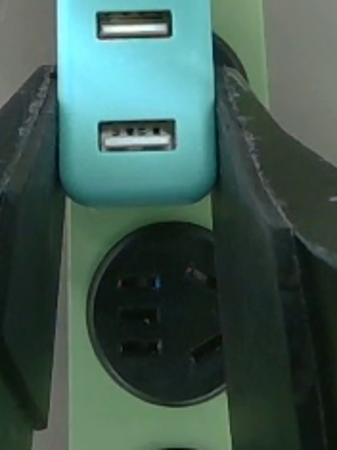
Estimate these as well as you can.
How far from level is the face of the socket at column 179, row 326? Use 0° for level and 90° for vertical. 6°
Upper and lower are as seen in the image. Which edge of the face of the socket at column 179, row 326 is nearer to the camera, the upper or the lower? Upper
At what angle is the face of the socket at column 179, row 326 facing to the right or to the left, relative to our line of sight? 1° right
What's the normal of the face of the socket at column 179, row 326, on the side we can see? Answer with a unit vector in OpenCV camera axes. x=0.00, y=0.17, z=-0.99
